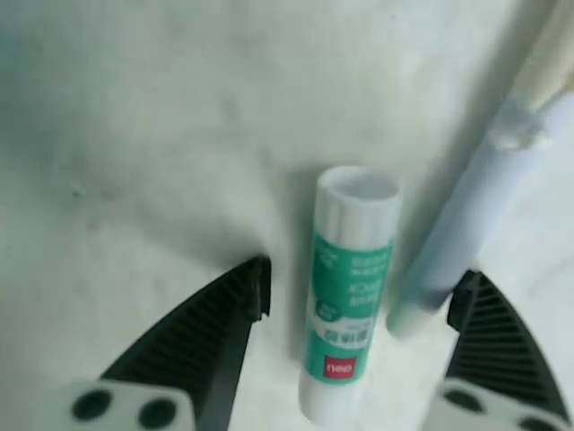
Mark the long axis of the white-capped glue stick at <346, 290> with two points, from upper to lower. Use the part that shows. <363, 167> and <326, 427>
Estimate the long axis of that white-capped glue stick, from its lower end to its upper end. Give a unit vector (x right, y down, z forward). [0.05, -0.88, -0.46]
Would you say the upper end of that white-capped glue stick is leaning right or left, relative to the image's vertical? Right
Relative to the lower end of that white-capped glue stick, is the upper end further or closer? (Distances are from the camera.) Closer
